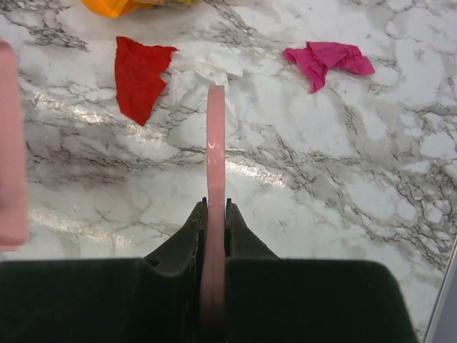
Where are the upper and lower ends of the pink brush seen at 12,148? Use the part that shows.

9,41 and 14,249

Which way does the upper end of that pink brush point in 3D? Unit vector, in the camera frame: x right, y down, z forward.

(0.08, -0.99, -0.12)

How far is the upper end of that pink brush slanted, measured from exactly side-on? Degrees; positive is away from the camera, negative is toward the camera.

-5

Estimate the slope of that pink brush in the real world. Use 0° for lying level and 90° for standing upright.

7 deg.

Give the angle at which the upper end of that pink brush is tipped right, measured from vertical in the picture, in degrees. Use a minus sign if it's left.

-1

